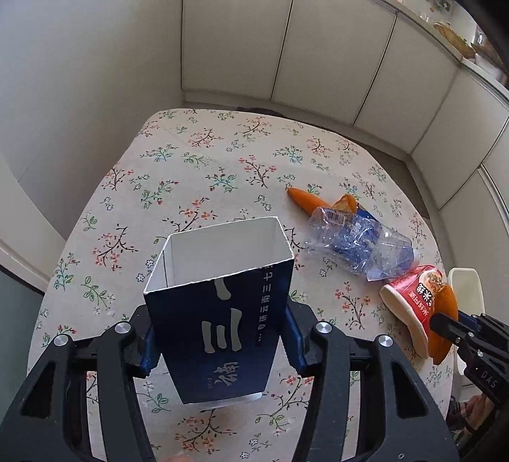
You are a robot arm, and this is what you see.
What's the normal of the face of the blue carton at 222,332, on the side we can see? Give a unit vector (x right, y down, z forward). [0.29, 0.34, -0.89]
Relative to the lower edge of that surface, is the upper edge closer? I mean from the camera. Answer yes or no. Yes
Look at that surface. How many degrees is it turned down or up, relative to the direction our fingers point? 5° down
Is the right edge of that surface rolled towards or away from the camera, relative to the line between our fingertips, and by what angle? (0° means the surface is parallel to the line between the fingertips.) 9° away from the camera
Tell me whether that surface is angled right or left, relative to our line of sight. Right
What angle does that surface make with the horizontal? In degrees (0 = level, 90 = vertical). 50°
